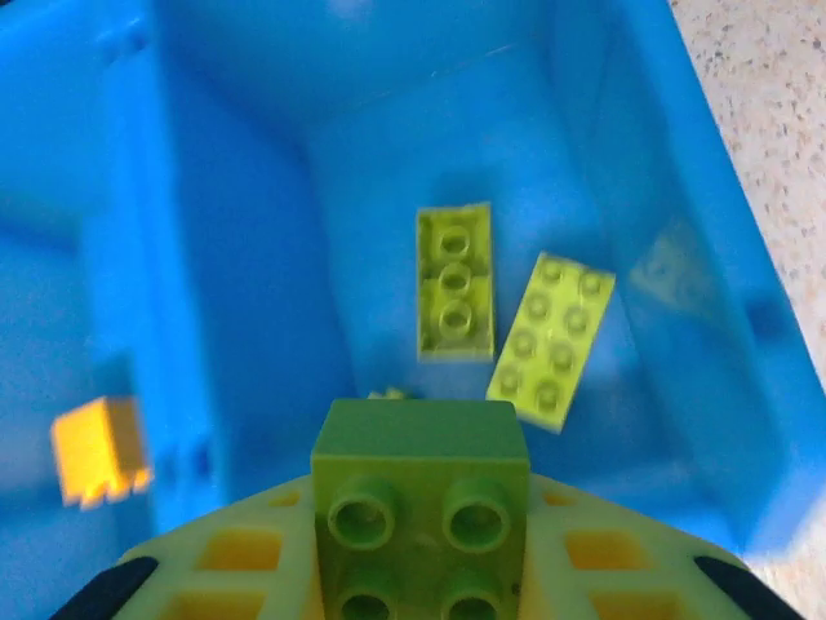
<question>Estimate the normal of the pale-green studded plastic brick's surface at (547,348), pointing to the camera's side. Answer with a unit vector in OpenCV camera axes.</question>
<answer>[-0.26, -0.12, -0.96]</answer>
